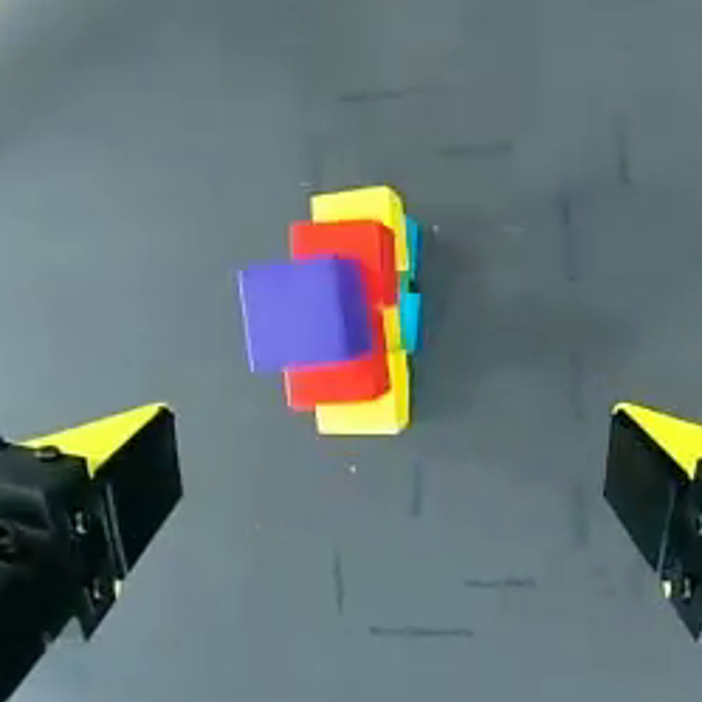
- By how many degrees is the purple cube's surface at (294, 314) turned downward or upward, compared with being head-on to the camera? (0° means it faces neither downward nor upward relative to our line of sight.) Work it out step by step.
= Normal (right, down, forward): [-0.19, 0.12, -0.97]
Result: 3° down.
